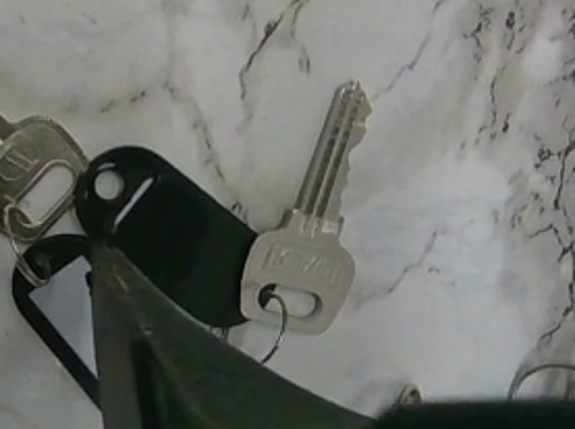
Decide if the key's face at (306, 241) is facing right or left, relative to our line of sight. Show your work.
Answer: Normal (right, down, forward): (0.42, 0.19, -0.89)
Result: right
